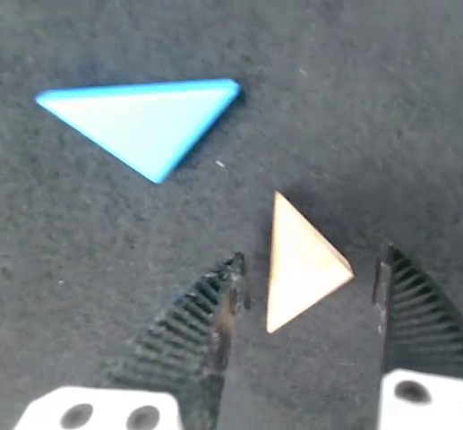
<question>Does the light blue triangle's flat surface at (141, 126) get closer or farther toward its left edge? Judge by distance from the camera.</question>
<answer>Farther.</answer>
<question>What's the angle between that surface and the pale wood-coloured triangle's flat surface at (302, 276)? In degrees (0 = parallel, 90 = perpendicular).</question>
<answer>4°.</answer>
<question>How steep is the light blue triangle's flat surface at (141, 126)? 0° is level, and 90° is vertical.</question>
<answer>1°.</answer>
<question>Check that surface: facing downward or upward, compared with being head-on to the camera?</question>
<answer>Down.</answer>
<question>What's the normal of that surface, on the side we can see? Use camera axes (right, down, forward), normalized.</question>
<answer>(-0.10, 0.40, -0.91)</answer>
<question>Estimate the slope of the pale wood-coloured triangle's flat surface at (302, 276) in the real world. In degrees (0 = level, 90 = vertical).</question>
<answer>5°.</answer>
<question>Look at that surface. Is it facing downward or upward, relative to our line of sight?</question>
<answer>Down.</answer>
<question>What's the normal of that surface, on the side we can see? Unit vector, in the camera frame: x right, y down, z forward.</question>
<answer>(-0.16, 0.36, -0.92)</answer>
